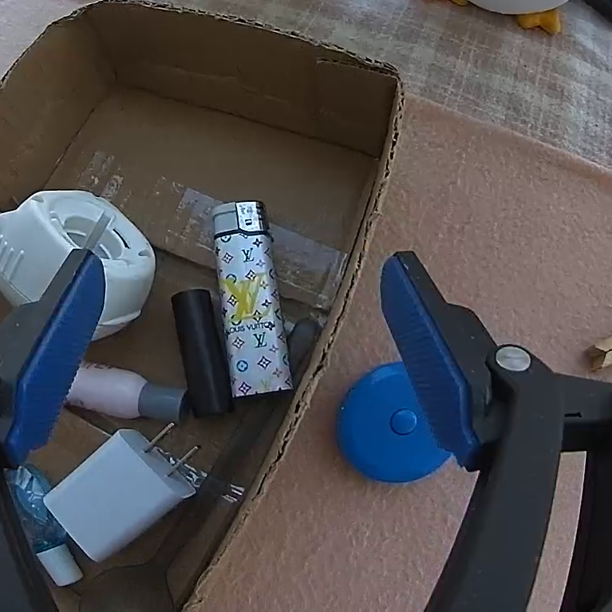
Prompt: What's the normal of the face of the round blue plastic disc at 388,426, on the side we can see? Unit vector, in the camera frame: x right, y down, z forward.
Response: x=0.01, y=-0.23, z=-0.97

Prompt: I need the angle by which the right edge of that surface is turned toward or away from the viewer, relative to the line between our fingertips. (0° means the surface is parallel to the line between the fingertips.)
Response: toward the viewer by 7 degrees

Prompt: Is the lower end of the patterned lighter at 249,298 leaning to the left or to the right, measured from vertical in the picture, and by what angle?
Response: to the right by 7 degrees

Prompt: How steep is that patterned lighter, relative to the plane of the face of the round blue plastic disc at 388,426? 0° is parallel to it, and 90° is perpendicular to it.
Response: 0 degrees

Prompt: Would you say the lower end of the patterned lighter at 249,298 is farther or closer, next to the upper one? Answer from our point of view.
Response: closer

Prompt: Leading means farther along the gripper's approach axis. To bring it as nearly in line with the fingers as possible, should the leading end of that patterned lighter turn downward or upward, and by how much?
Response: turn it downward by 40 degrees

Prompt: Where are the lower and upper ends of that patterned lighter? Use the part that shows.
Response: 261,394 and 238,201

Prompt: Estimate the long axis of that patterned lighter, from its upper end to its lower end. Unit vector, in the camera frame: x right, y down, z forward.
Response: x=0.16, y=0.96, z=-0.23

